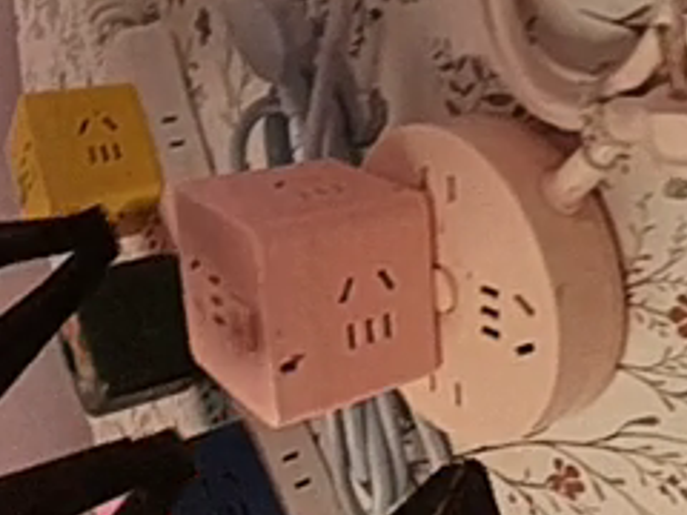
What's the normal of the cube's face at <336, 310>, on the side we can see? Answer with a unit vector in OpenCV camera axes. (0.53, 0.26, -0.81)
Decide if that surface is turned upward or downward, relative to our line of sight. Downward
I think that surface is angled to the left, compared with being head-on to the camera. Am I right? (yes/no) No
